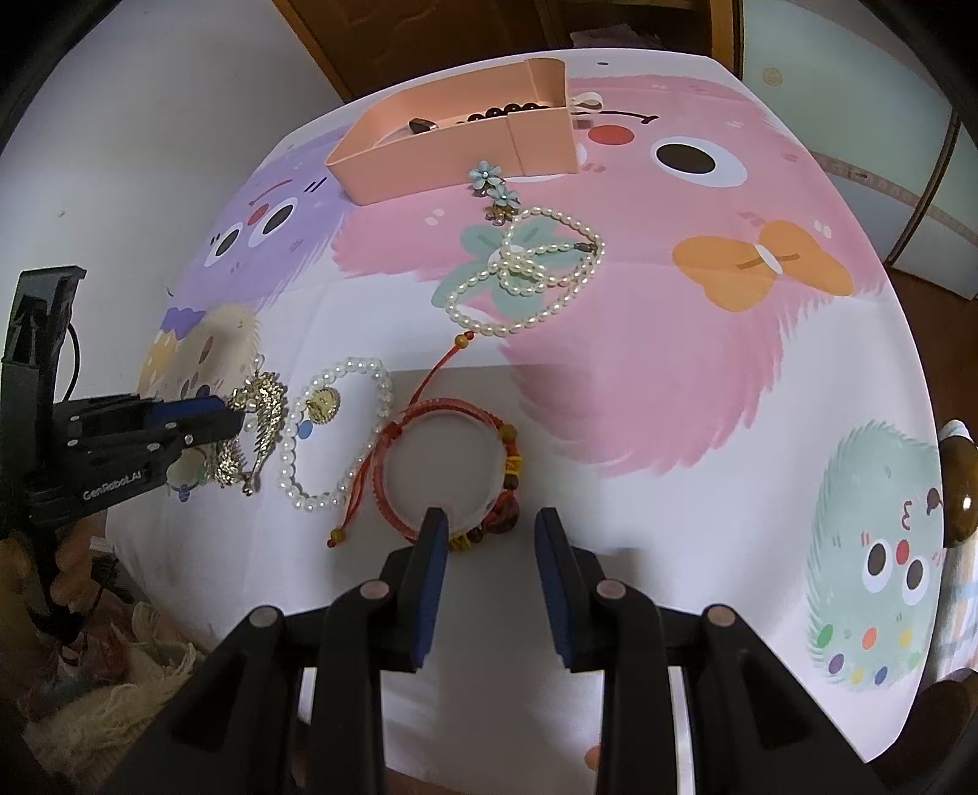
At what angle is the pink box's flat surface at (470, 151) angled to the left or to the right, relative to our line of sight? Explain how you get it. Normal (right, down, forward): (-0.15, 0.92, -0.35)
Result: to the left by 12°
